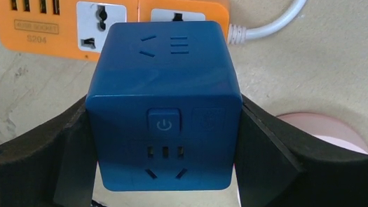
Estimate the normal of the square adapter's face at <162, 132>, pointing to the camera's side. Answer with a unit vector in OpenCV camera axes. [0.02, 0.60, -0.80]
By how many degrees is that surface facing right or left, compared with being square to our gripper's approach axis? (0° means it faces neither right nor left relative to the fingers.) 1° left
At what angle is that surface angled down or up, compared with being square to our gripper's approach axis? 20° up
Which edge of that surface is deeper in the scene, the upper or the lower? the lower edge
